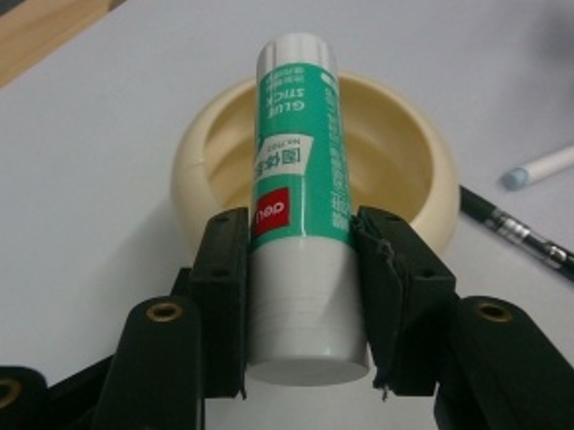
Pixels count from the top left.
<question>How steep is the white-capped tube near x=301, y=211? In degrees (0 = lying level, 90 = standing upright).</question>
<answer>2 degrees</answer>
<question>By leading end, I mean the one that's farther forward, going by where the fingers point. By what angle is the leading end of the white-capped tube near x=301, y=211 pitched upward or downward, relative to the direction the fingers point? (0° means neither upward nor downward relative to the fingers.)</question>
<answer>45 degrees upward</answer>
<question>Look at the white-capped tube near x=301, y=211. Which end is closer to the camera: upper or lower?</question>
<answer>the lower end</answer>
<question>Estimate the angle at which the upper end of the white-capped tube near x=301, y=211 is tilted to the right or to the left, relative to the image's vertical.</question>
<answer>1 degree to the left</answer>
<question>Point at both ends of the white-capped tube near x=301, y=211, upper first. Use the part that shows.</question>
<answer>x=299, y=33 and x=302, y=383</answer>
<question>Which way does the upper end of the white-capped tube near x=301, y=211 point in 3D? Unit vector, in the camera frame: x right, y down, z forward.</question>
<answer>x=0.01, y=-0.87, z=0.49</answer>
